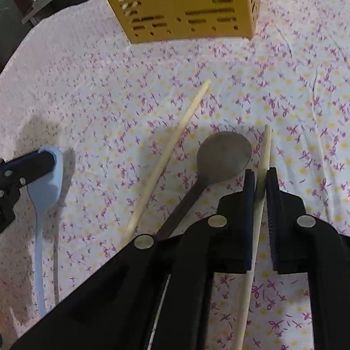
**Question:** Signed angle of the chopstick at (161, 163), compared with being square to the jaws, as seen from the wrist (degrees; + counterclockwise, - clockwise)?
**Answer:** -28

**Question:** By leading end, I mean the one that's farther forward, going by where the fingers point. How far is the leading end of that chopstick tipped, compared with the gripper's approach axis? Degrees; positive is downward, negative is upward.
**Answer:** -46

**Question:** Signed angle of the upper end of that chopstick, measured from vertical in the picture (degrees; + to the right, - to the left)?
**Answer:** 27

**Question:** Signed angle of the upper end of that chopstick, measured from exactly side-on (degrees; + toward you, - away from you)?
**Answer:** -8

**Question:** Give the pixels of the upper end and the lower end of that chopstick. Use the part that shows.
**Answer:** (209, 79) and (121, 248)

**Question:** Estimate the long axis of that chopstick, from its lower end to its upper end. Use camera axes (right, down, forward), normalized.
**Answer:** [0.46, -0.88, 0.10]

